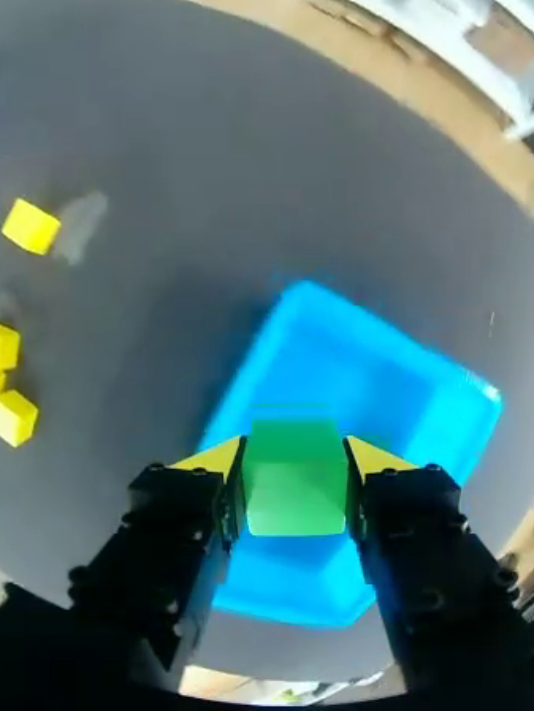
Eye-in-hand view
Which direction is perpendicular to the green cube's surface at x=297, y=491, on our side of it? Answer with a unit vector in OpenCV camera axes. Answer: x=-0.13, y=0.19, z=-0.97
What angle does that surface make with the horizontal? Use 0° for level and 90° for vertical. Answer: 12 degrees.
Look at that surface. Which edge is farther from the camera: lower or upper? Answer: Lower.
